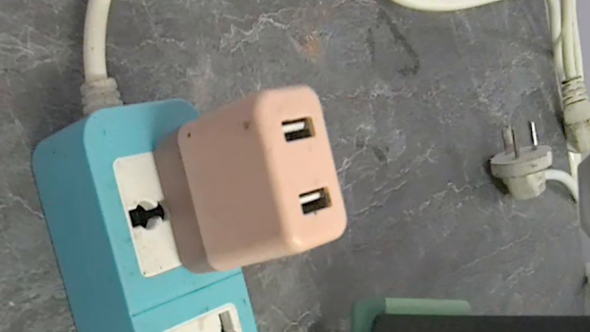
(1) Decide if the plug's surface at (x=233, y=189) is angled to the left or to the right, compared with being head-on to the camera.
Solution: to the left
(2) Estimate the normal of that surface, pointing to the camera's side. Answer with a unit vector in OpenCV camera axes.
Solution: (-0.59, 0.14, -0.80)
